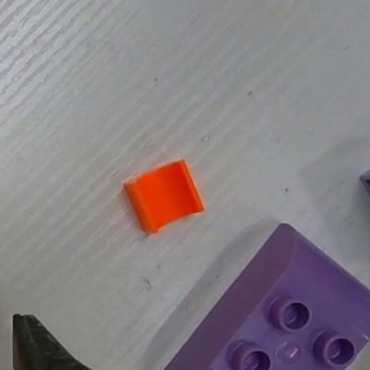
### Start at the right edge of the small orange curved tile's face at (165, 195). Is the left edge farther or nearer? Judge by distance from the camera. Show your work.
Normal (right, down, forward): [0.21, 0.12, -0.97]
Result: Nearer.

